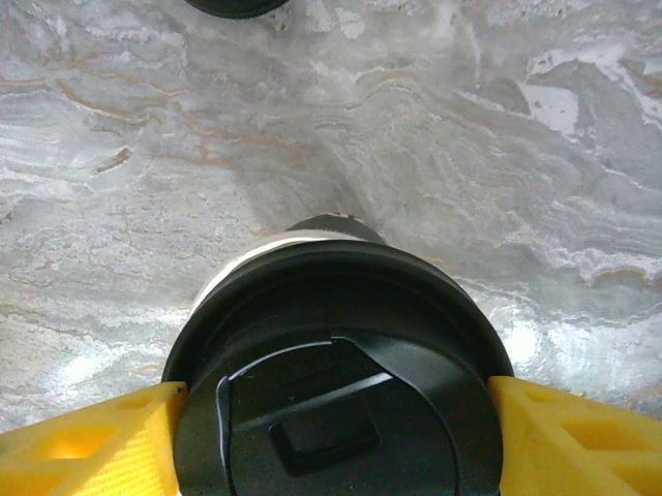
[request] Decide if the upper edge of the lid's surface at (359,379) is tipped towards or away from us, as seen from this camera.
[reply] Towards.
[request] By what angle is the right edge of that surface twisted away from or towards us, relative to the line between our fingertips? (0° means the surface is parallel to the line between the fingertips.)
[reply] 0 deg.
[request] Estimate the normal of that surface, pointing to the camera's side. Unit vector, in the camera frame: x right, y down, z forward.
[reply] x=0.00, y=0.26, z=-0.97
